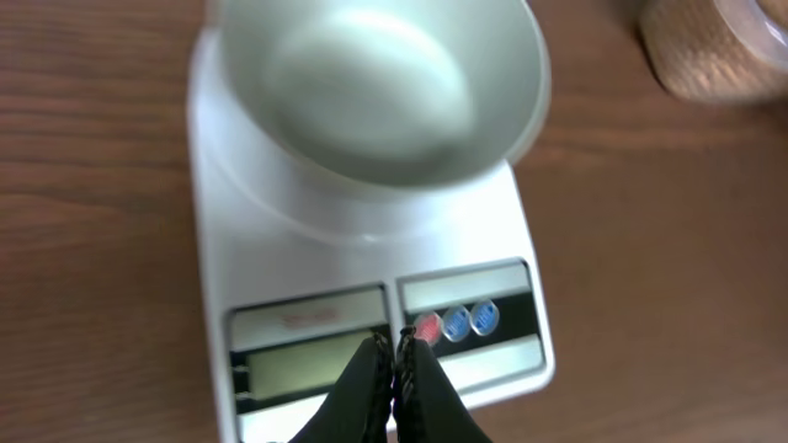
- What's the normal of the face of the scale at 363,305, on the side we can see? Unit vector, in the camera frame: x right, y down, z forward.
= x=0.27, y=-0.16, z=-0.95
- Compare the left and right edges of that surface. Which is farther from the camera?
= Right
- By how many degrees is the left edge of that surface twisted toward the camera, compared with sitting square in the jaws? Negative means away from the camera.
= 16
